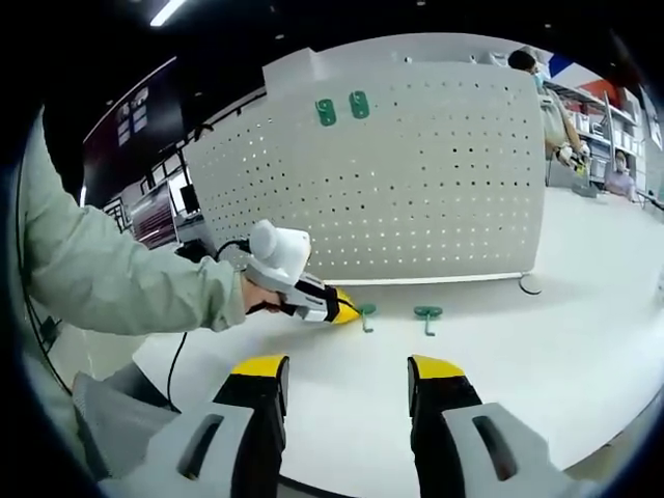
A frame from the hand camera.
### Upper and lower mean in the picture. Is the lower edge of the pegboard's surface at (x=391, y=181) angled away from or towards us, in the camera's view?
away

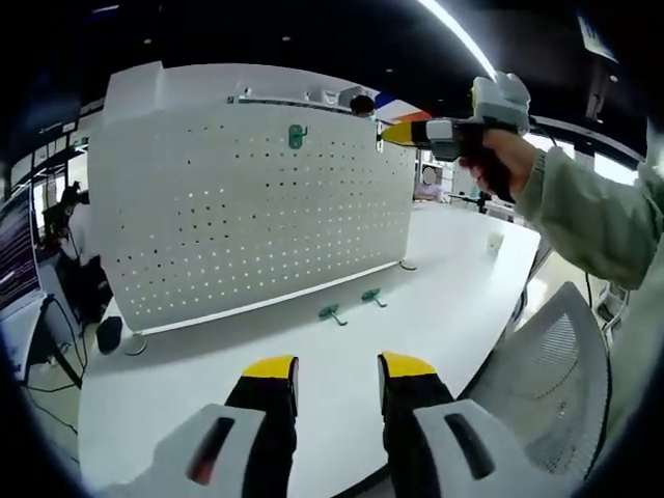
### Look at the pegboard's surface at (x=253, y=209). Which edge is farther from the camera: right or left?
right

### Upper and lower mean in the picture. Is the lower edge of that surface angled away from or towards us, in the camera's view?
away

